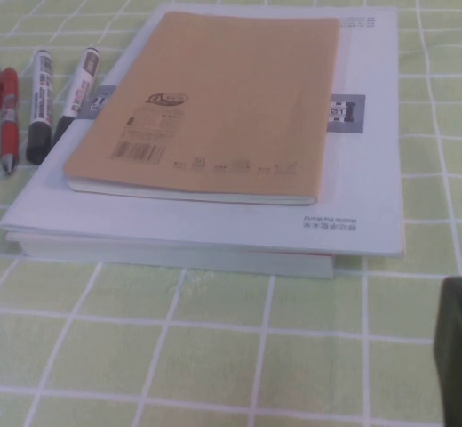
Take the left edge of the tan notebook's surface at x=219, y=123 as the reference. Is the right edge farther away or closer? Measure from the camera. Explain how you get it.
Normal (right, down, forward): [-0.08, -0.72, -0.69]
Result: closer
